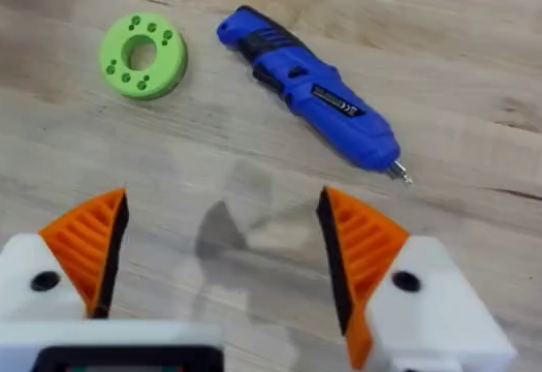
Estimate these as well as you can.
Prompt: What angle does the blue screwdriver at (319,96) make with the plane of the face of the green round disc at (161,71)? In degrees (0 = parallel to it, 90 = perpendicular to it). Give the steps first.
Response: Ends: right (410,184); left (230,11)
Axis, left to right (right, down, forward): (0.68, 0.73, -0.10)
Other normal: (-0.01, -0.06, -1.00)
Result: 3 degrees

